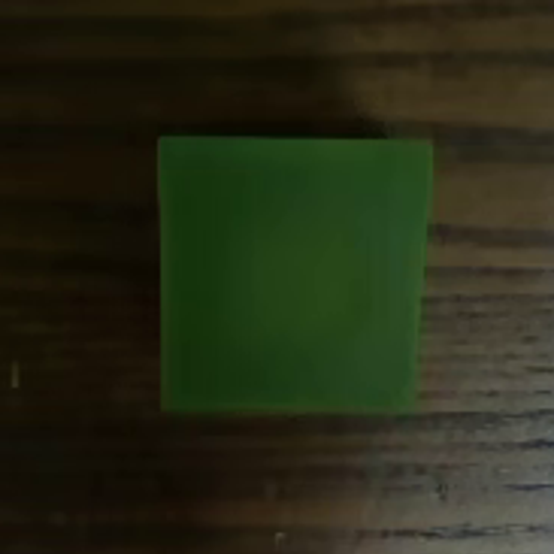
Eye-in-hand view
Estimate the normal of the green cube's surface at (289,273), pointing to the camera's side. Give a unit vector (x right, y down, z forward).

[0.05, 0.08, -1.00]

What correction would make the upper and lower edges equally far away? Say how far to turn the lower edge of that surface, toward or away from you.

Turn it toward me by 4°.

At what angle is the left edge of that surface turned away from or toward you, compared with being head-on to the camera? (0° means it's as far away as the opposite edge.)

Toward by 4°.

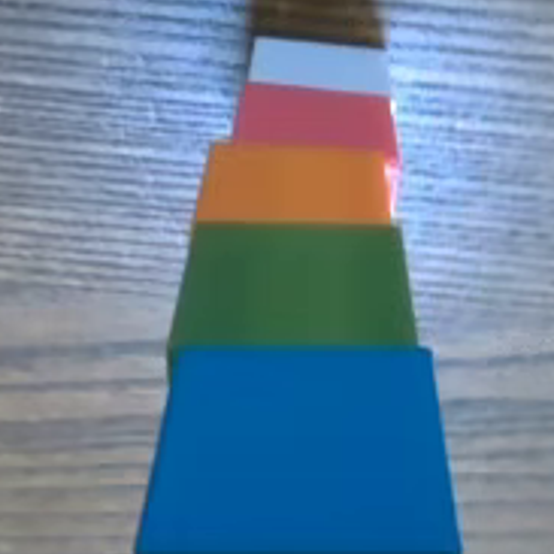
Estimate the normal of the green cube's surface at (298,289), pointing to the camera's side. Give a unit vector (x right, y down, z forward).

[-0.02, -0.71, -0.70]

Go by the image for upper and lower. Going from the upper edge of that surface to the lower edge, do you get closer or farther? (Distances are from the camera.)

Closer.

